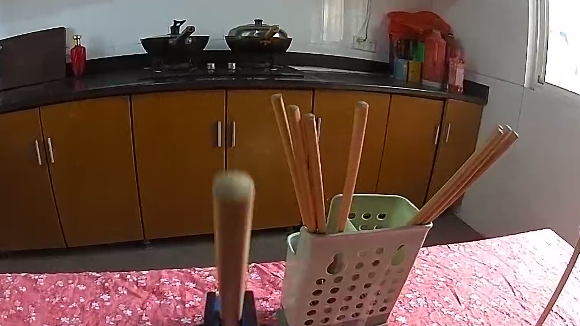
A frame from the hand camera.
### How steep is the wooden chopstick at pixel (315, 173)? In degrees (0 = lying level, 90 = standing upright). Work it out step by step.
Ends: upper (305, 113); lower (322, 233)
Axis, lower to upper (right, down, forward): x=-0.15, y=-0.70, z=-0.70
Up: x=0.10, y=-0.94, z=-0.34
Result: 61°

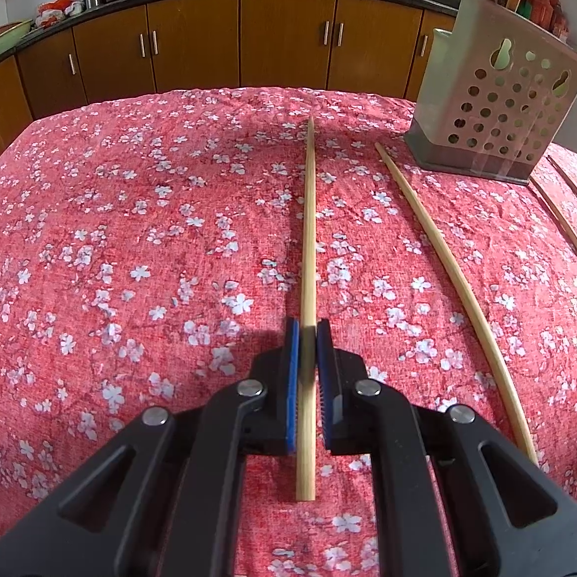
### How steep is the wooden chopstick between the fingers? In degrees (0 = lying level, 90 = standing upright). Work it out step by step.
Ends: upper (310, 116); lower (305, 500)
Axis, lower to upper (right, down, forward): x=0.05, y=-0.84, z=0.53
Up: x=0.04, y=-0.53, z=-0.85
Result: 0°

